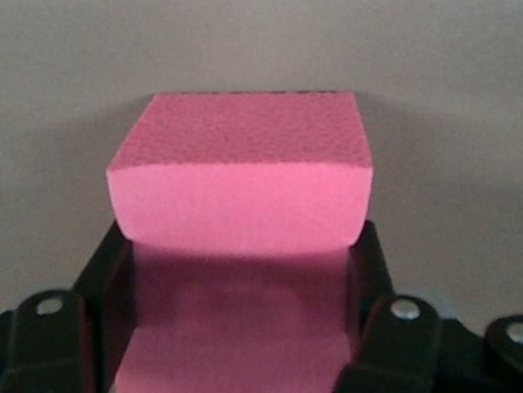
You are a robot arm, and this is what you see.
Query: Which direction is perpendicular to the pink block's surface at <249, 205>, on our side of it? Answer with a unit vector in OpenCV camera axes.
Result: [-0.03, 0.50, -0.86]
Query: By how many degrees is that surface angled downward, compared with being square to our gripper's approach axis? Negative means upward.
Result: 11
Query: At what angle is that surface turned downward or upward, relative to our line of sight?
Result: downward by 31°
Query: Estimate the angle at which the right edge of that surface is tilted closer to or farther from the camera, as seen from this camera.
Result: closer to the camera by 3°
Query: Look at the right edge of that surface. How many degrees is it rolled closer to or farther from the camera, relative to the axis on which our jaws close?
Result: 0°
